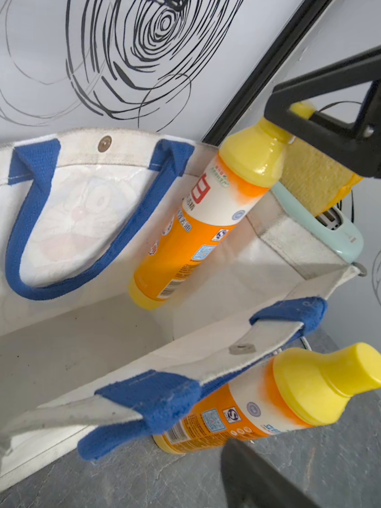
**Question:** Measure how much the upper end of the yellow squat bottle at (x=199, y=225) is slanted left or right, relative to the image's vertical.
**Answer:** Right by 39 deg

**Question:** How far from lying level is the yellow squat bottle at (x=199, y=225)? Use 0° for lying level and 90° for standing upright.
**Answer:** 85 deg

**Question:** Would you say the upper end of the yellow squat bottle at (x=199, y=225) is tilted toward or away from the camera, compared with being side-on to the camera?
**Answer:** Toward the camera

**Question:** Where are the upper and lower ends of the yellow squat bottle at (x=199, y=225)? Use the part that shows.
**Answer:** (x=279, y=126) and (x=136, y=303)

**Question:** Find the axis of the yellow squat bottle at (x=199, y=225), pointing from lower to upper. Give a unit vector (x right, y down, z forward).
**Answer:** x=0.51, y=-0.59, z=-0.62

